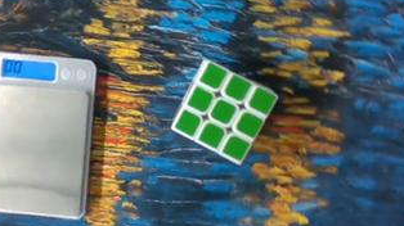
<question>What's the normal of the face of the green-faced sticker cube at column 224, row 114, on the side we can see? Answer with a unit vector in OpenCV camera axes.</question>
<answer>x=0.02, y=0.12, z=-0.99</answer>
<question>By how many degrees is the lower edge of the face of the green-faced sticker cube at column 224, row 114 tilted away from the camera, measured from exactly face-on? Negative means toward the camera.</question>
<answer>7</answer>
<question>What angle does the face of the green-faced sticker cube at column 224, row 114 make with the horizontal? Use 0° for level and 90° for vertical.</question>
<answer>1°</answer>
